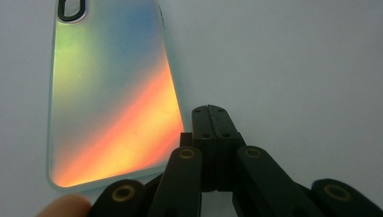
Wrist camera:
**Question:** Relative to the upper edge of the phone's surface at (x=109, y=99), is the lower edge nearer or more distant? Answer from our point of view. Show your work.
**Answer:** Normal (right, down, forward): [-0.02, -0.37, -0.93]
Result: Nearer

